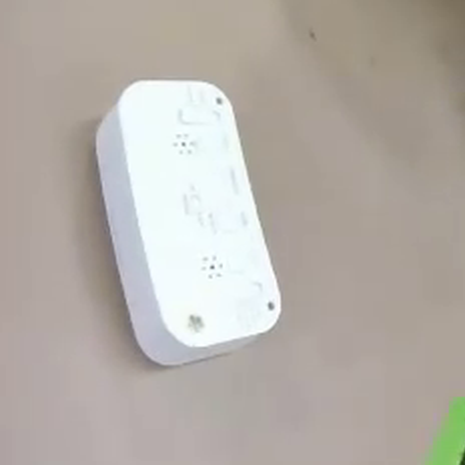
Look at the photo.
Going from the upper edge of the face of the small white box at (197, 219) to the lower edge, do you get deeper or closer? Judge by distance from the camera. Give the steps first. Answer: Normal (right, down, forward): [0.42, -0.33, -0.84]
Result: closer
